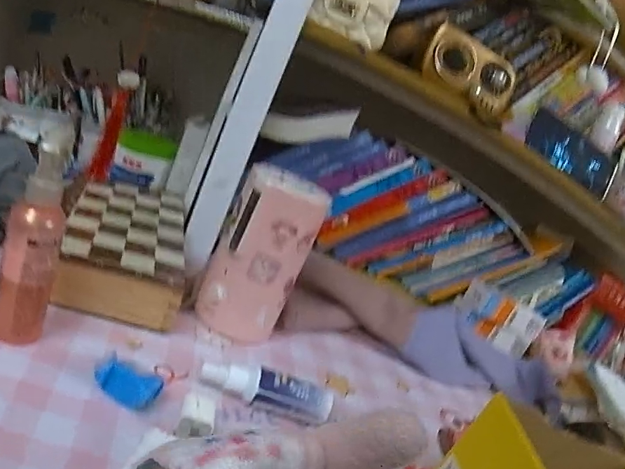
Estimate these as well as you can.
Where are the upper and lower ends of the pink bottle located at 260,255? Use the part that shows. 296,175 and 225,335
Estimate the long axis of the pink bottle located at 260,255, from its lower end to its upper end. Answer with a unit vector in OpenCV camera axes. (0.42, -0.88, -0.23)
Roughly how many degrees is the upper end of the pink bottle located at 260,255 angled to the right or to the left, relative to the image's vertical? 24° right
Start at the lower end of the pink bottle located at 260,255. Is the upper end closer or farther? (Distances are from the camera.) Closer
